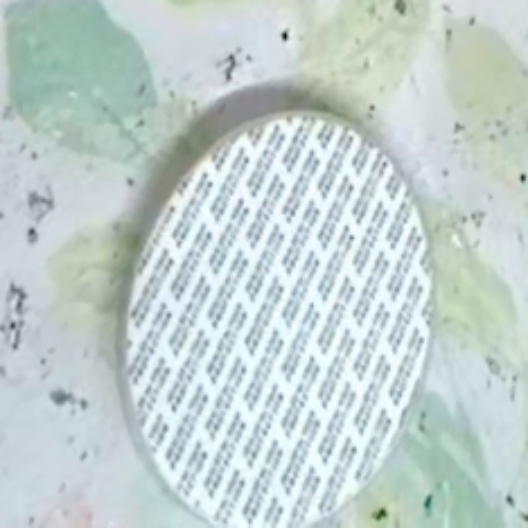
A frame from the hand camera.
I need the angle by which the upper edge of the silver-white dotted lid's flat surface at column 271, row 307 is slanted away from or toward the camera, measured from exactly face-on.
5 deg toward the camera.
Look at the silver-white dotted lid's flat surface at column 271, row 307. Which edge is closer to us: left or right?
The left edge.
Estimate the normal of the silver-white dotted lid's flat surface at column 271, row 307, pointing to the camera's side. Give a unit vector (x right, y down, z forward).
[0.27, 0.08, -0.96]
